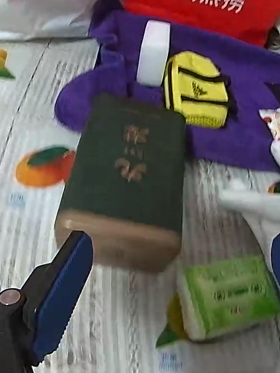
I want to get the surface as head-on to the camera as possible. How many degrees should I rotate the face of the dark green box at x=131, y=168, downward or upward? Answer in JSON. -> {"turn": "down", "degrees": 35}
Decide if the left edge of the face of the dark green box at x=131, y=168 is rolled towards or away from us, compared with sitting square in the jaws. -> Towards.
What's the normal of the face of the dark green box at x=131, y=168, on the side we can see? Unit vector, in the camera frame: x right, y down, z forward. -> (0.19, -0.51, -0.84)
